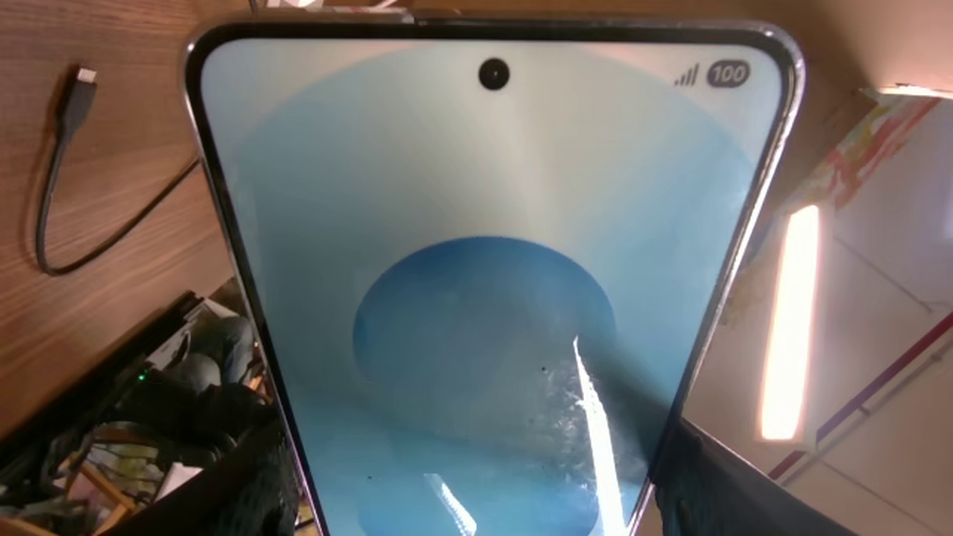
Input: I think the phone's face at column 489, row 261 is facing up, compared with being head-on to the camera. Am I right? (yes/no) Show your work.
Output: Normal (right, down, forward): [0.00, 0.48, -0.88]
Result: No
